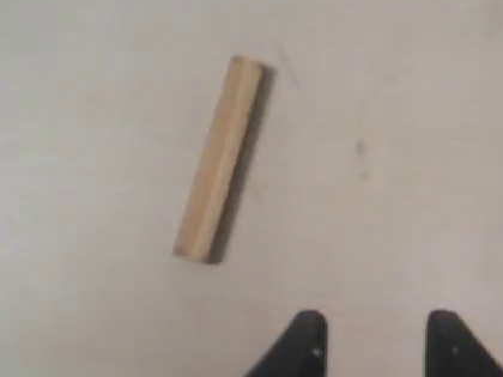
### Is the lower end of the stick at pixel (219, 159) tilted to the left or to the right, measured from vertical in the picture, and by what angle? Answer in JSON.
{"direction": "left", "degrees": 17}

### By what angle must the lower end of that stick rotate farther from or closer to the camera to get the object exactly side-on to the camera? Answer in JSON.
{"turn": "farther", "degrees": 9}

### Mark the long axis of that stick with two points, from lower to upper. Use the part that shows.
(188, 259) and (249, 59)

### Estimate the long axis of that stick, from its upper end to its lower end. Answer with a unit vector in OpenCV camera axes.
(-0.27, 0.95, -0.12)

